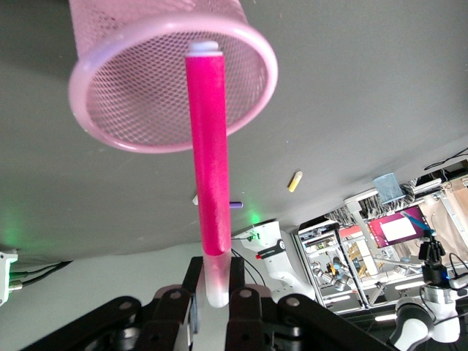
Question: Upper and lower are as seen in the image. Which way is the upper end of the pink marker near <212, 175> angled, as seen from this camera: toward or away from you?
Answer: toward

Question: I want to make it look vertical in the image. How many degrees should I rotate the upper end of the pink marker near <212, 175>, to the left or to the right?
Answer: turn it right by 3 deg

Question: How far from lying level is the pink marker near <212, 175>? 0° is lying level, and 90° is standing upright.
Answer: 43 deg

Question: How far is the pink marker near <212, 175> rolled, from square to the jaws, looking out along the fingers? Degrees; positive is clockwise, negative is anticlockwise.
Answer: 0

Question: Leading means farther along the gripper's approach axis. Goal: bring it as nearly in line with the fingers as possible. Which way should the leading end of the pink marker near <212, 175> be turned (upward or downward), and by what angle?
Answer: turn it up by 69 deg

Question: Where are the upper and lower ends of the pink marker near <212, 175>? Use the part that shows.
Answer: <204, 41> and <220, 306>

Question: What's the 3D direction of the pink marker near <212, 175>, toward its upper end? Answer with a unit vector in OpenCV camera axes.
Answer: x=-0.02, y=-0.90, z=-0.43

